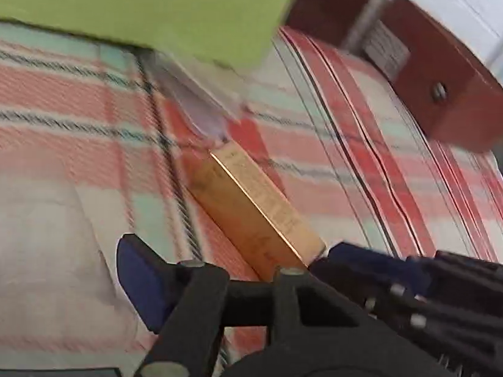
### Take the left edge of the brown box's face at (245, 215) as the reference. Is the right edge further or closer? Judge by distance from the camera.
closer

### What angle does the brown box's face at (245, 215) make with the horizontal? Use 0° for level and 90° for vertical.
88°

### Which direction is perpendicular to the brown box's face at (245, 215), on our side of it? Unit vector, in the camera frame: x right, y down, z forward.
[-0.48, 0.28, -0.83]

